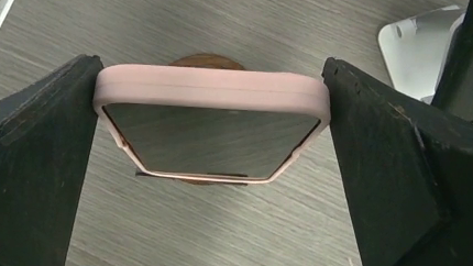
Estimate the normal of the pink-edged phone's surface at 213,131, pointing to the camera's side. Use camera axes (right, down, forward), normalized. x=-0.04, y=0.97, z=-0.24
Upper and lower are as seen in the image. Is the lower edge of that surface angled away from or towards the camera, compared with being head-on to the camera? away
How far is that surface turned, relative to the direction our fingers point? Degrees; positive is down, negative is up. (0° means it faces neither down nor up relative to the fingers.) 10
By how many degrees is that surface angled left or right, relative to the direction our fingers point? 3° left
